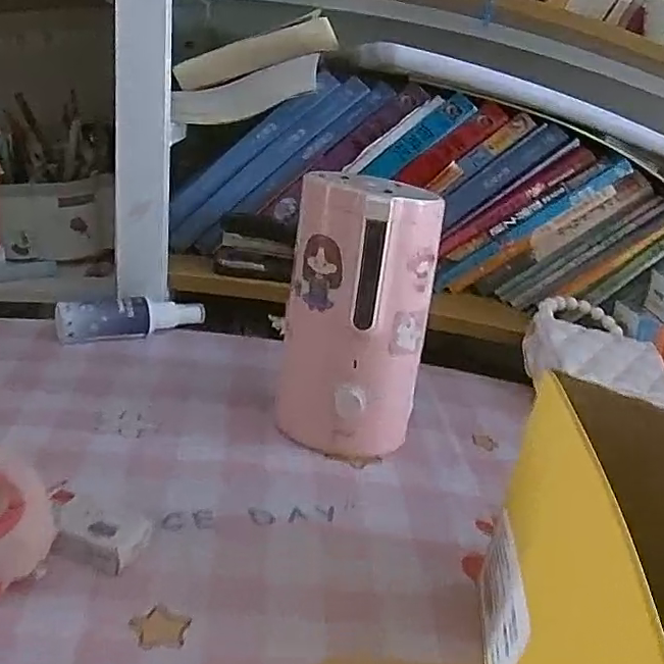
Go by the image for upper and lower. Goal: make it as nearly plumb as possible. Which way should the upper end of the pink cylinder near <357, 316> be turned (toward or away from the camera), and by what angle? Turn it away from the camera by 1 deg
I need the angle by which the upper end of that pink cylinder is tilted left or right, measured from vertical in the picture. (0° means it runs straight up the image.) Right by 11 deg
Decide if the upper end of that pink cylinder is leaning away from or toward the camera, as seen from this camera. Toward
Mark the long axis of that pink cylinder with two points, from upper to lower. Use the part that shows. <381, 179> and <329, 454>
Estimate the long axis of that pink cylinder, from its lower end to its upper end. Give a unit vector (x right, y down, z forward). (0.18, -0.93, -0.33)
